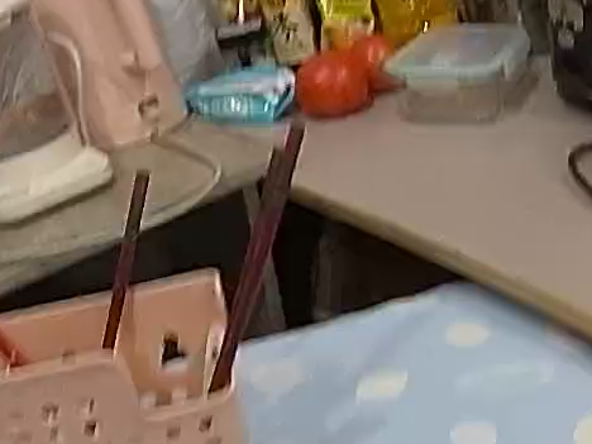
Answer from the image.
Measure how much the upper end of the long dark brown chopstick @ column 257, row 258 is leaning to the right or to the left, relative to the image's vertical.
To the right by 17°.
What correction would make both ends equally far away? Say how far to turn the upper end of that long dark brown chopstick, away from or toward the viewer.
Turn it away from the viewer by 11°.
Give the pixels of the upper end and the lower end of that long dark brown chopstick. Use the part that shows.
column 295, row 120 and column 214, row 395
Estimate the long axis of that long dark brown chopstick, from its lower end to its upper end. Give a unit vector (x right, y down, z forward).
(0.29, -0.95, -0.12)
